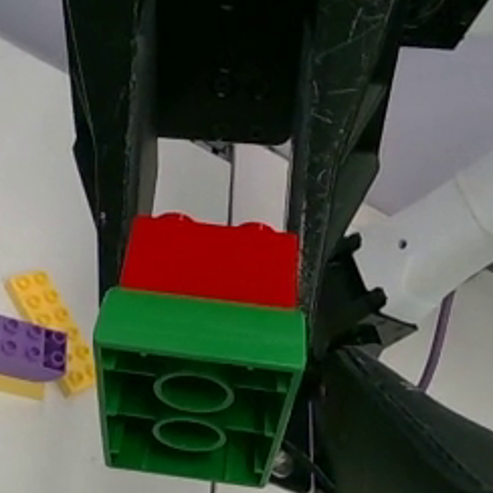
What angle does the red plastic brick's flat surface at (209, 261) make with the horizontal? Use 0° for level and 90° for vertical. 29°
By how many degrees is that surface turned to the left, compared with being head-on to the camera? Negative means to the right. -6
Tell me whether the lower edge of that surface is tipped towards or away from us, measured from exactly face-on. towards us
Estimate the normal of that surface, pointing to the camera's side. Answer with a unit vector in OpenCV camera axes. (0.10, -0.71, -0.69)
